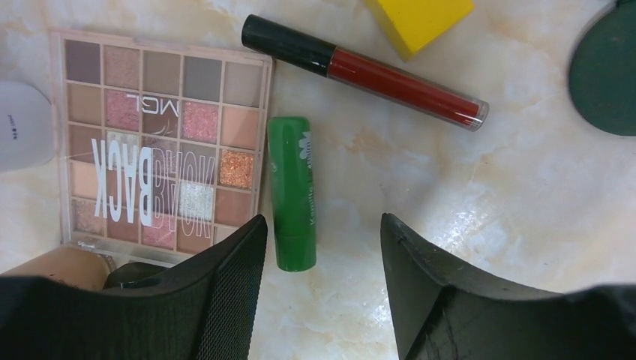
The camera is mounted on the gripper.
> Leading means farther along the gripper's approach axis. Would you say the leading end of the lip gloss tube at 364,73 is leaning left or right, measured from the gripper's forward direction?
Left.
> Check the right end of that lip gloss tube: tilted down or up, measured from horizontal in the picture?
Down.
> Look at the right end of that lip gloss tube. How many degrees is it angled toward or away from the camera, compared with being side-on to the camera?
1° toward the camera.
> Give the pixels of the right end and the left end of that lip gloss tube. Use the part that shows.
485,119 and 243,29
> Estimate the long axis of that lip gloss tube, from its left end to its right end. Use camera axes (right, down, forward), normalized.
[0.93, 0.35, -0.03]
